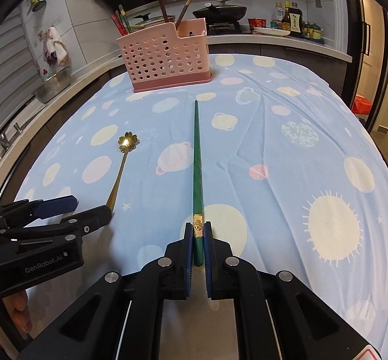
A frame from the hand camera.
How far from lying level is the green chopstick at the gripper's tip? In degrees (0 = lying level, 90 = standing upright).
2°

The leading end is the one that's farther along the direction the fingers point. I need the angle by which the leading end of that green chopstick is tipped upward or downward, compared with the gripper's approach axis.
37° upward

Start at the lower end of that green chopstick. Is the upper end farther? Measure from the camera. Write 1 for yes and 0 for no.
1

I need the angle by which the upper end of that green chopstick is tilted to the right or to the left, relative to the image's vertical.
1° to the left

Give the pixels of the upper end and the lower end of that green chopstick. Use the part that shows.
(x=196, y=100) and (x=199, y=266)

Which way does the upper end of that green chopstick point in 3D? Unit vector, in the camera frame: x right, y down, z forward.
[0.00, -0.77, 0.64]

